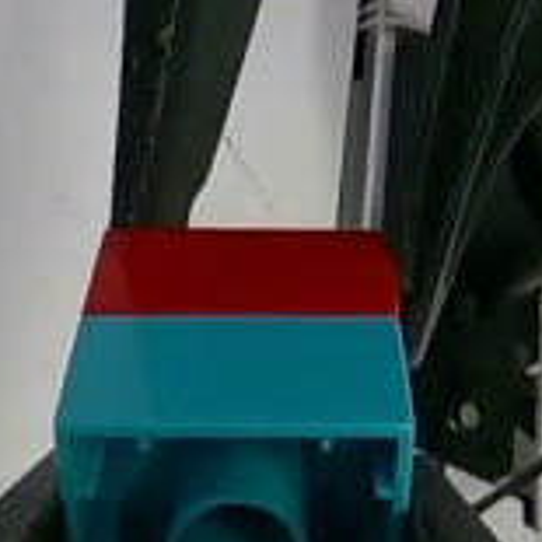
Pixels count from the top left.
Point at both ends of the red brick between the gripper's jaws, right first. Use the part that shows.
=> (400,273) and (85,273)
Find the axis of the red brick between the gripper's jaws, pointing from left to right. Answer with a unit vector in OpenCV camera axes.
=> [1.00, 0.00, 0.00]
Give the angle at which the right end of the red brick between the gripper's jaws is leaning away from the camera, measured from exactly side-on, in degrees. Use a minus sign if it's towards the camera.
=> -1
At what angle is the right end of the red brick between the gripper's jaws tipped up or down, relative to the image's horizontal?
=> 0°
